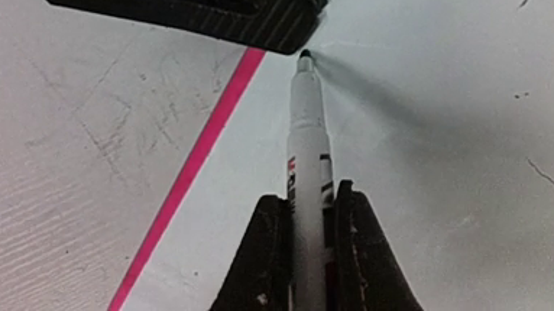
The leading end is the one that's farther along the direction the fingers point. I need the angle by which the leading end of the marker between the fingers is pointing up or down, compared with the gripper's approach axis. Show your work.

Ends: upper (304,55); lower (314,310)
Axis, lower to upper (right, down, forward): [0.03, -0.66, 0.75]
Fingers: [0.05, -0.75, 0.66]
Result: 7° down.

